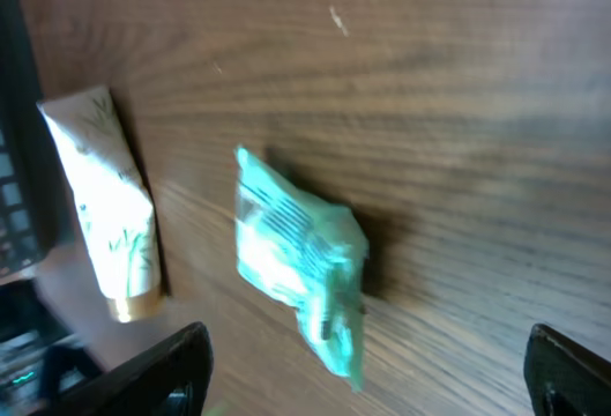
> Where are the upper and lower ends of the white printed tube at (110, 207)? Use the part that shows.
(75, 88) and (142, 317)
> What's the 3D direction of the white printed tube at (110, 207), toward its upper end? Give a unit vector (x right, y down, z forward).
[-0.08, -0.93, -0.37]
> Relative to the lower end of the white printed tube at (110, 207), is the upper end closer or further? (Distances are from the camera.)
Closer
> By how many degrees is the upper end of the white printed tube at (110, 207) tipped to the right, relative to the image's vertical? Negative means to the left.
-16
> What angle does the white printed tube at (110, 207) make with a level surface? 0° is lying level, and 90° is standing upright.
2°
